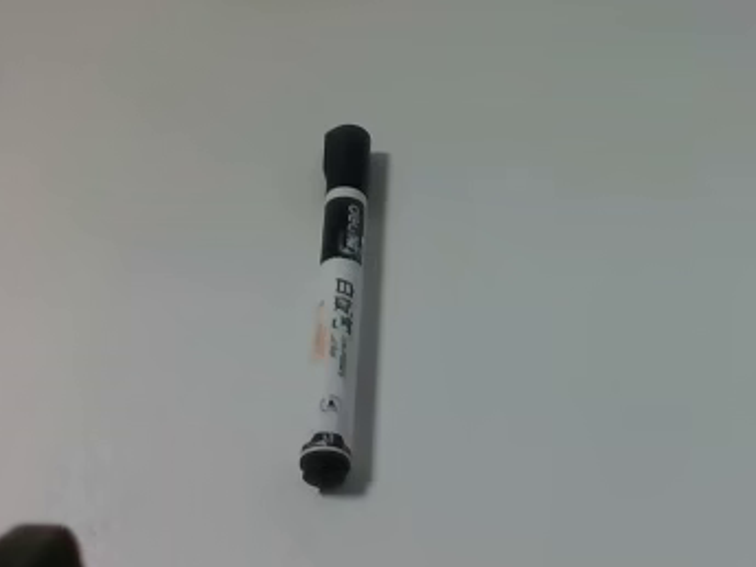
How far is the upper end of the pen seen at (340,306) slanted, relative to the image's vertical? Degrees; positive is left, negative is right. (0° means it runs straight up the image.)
-3

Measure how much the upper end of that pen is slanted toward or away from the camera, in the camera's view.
Away from the camera by 38 degrees

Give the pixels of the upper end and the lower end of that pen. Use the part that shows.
(348,125) and (331,489)

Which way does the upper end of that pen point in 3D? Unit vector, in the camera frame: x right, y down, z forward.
(0.02, -0.78, 0.62)

